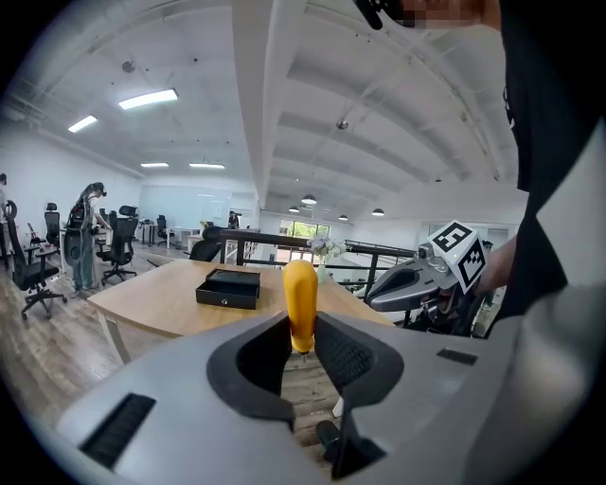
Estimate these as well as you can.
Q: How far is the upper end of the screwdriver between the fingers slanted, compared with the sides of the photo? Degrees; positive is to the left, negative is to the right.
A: 2
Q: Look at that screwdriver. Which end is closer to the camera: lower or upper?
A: The upper end.
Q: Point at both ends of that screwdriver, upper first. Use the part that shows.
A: <300, 259> and <303, 354>
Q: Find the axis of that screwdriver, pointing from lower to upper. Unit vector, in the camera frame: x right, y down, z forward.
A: (-0.02, -0.94, -0.33)
